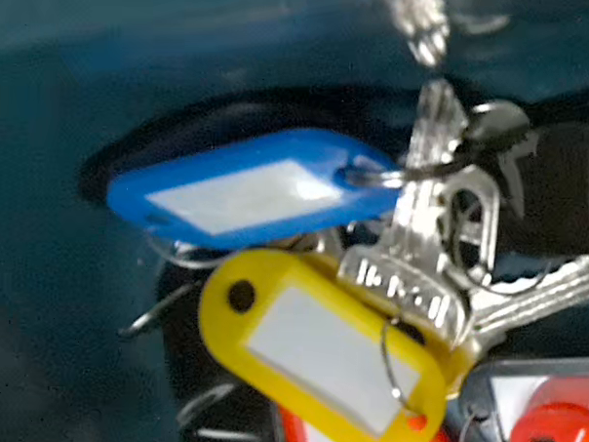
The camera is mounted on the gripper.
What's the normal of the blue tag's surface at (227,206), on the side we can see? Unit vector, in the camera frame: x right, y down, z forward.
(-0.37, 0.58, -0.72)
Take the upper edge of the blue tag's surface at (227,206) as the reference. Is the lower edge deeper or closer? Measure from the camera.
deeper
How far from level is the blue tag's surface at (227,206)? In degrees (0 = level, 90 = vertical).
23 degrees
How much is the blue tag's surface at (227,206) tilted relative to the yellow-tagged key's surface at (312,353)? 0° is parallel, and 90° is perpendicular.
29 degrees
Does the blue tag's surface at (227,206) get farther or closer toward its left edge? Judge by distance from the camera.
farther
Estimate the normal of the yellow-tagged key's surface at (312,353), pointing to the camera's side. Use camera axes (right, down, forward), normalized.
(-0.45, 0.12, -0.89)
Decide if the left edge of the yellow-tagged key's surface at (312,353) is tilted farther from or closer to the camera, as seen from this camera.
farther
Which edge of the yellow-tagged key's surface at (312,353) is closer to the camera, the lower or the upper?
upper
